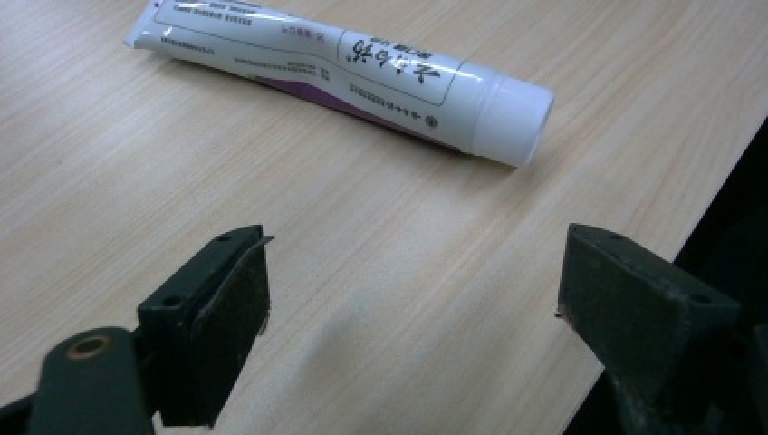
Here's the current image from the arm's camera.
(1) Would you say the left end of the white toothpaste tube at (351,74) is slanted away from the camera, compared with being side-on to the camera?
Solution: yes
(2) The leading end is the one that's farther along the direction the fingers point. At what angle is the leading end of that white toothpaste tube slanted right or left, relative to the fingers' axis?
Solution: 63 degrees left
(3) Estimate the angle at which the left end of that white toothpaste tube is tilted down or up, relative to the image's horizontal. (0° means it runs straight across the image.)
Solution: 16 degrees up
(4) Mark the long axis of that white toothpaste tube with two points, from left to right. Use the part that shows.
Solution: (127,9) and (541,130)
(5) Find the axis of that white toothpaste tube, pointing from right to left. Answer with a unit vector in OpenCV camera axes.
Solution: (-0.86, -0.37, 0.35)
